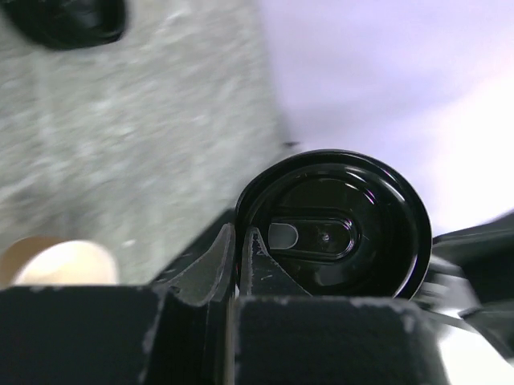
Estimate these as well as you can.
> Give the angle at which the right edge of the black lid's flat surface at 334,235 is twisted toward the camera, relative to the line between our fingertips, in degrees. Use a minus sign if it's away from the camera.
3
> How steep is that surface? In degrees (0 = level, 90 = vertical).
60 deg
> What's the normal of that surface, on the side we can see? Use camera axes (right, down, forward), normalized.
[-0.07, 0.00, -1.00]
